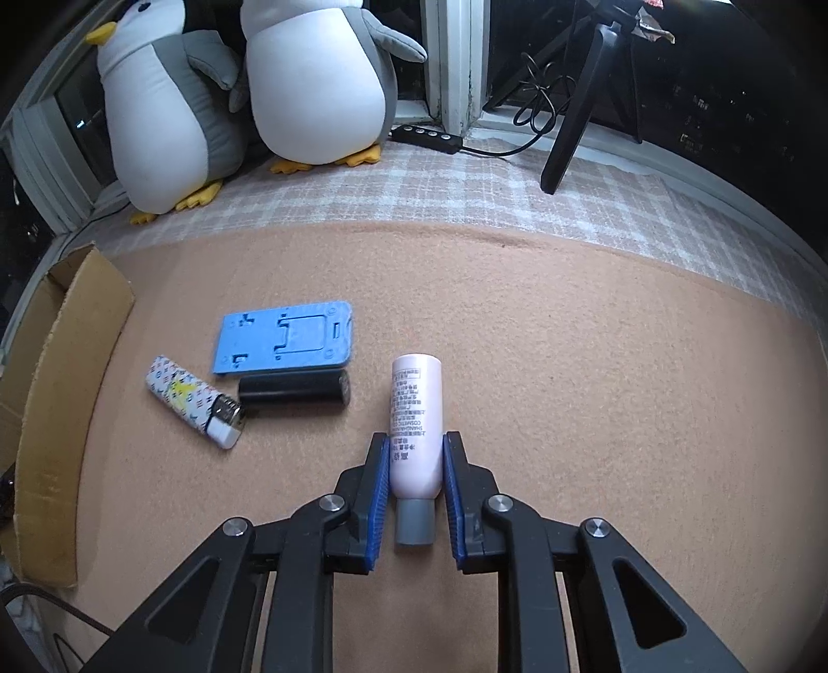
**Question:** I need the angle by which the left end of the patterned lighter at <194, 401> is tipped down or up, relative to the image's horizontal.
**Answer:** 37 deg up

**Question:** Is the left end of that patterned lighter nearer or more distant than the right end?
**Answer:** More distant

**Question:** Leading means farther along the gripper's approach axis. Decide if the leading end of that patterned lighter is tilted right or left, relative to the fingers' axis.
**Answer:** Left

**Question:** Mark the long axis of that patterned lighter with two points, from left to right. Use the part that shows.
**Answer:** <150, 365> and <241, 434>

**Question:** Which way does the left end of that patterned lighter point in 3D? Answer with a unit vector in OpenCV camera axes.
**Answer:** x=-0.92, y=-0.33, z=0.23

